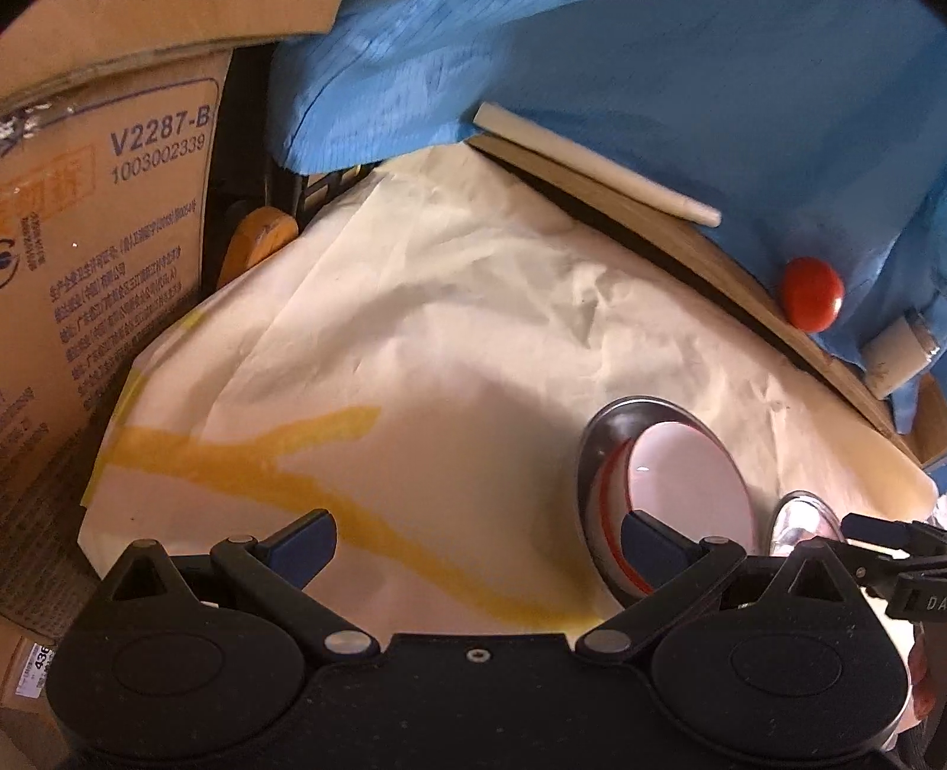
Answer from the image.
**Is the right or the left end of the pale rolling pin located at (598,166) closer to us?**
left

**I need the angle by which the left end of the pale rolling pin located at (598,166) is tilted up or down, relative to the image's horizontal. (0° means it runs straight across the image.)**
25 degrees up

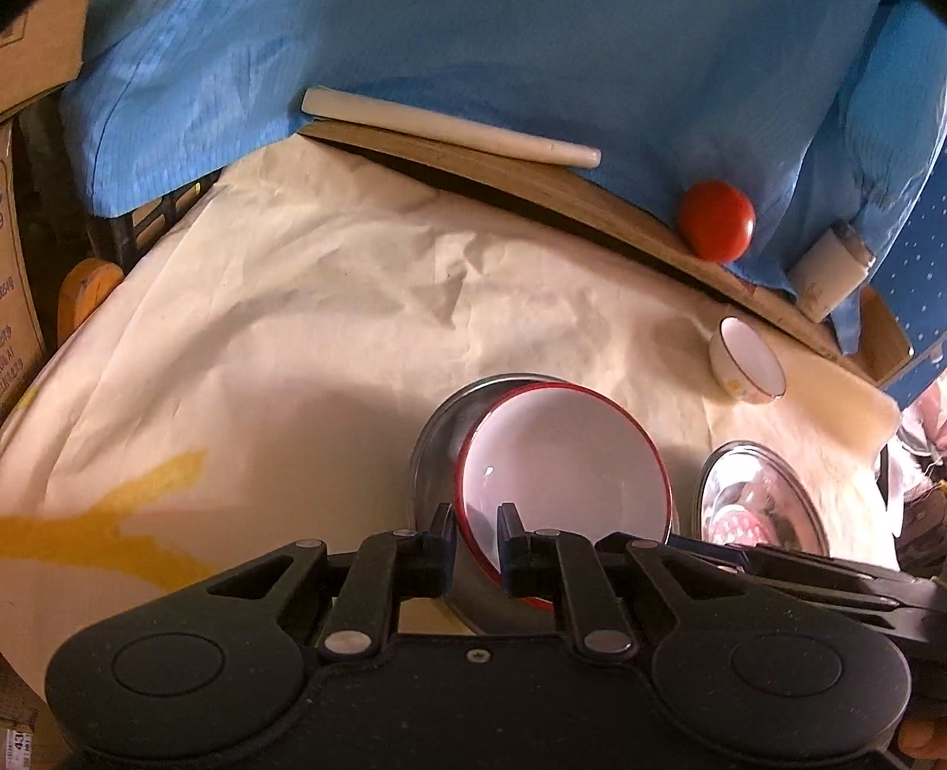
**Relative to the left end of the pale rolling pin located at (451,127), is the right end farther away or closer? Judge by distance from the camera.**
farther away

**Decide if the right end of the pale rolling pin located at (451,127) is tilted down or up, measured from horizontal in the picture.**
down

